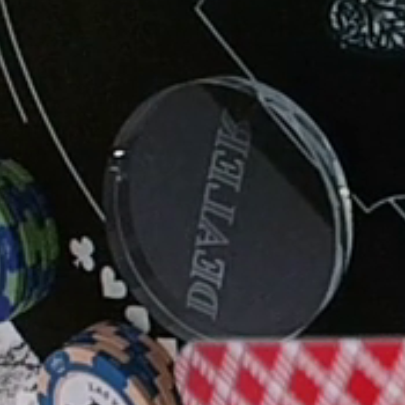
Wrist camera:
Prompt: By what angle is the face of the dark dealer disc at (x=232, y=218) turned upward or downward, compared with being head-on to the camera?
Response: down by 18 degrees

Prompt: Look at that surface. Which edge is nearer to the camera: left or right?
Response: right

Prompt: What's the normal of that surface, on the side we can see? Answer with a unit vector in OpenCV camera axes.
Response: [-0.52, 0.25, -0.82]

